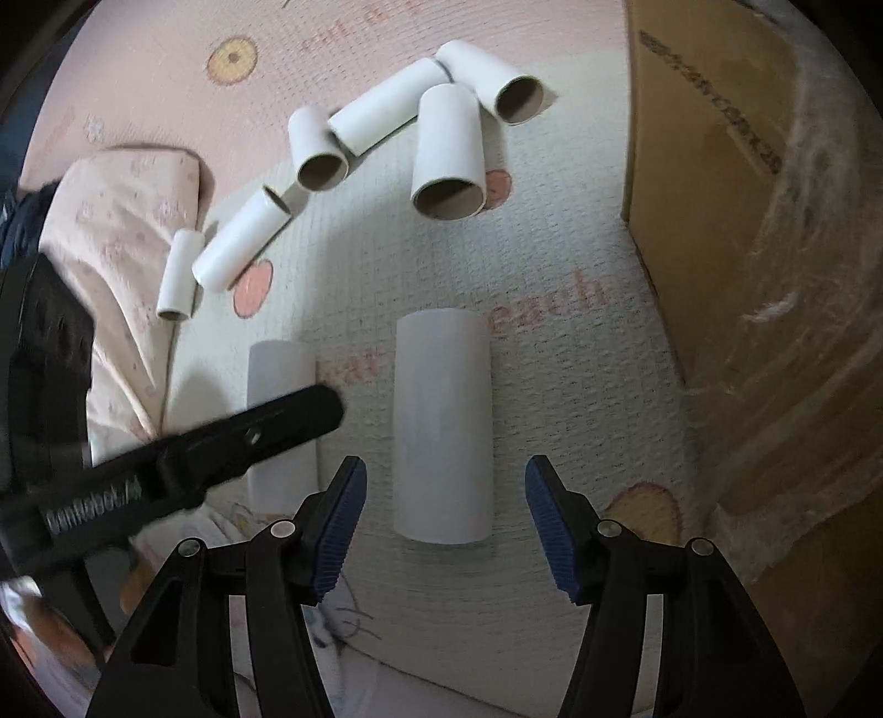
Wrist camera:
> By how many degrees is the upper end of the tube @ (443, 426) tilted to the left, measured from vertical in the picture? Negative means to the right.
0
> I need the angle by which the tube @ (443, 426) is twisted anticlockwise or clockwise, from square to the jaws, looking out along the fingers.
1 deg anticlockwise
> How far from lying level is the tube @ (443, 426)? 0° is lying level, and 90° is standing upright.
0 deg
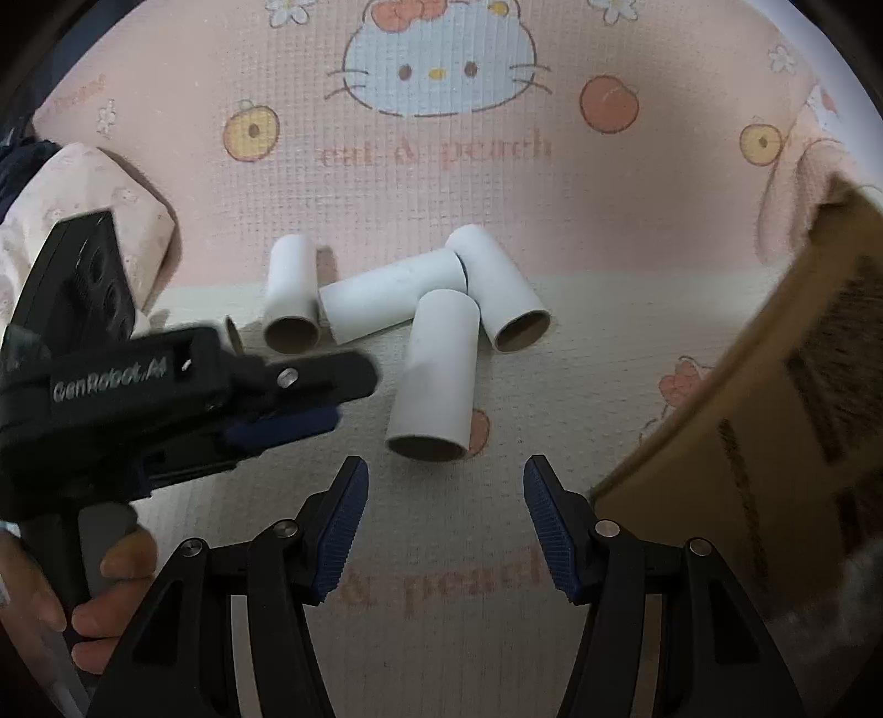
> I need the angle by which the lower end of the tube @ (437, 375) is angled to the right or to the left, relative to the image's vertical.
11 deg to the left
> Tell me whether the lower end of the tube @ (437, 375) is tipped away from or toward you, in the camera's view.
Toward me
